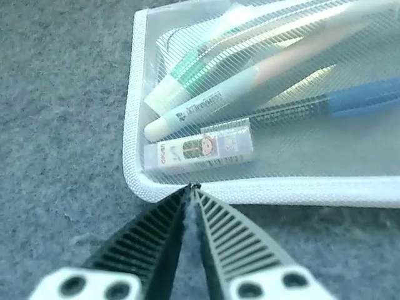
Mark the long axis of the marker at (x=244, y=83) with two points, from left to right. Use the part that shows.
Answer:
(x=145, y=136) and (x=366, y=17)
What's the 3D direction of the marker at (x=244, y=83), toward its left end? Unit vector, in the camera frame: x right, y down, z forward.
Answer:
[-0.88, 0.46, 0.12]
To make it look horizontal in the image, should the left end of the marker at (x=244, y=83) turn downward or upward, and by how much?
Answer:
Turn it up by 28 degrees.
